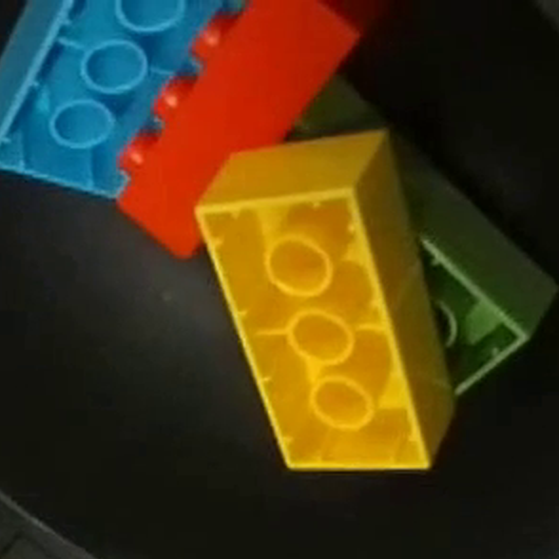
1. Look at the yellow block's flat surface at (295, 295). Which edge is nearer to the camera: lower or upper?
the upper edge
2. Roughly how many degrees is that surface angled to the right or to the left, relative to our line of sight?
25 deg to the left
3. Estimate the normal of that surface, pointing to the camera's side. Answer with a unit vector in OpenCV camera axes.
(-0.36, 0.52, -0.77)
